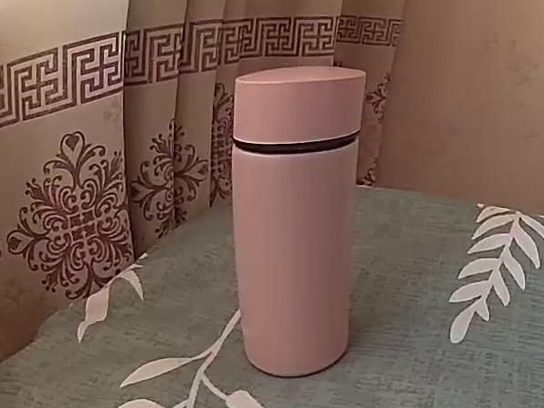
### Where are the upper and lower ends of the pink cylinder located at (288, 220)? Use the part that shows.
(294, 67) and (298, 375)

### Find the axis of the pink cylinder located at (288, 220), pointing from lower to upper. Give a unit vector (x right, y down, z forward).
x=-0.06, y=-0.93, z=-0.37

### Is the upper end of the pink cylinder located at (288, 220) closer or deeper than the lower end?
Closer

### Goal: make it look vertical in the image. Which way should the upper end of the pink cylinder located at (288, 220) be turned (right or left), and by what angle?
Turn it right by 1 deg

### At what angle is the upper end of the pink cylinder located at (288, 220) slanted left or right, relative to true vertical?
0 deg

